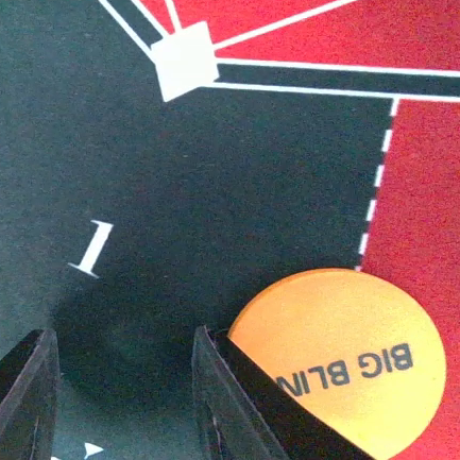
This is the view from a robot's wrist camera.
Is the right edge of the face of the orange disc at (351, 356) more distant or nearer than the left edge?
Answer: More distant
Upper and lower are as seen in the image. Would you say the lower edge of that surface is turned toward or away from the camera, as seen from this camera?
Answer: Away
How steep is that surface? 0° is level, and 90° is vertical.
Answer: 7°
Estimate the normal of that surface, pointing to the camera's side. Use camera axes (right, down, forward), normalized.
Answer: [0.19, 0.09, -0.98]
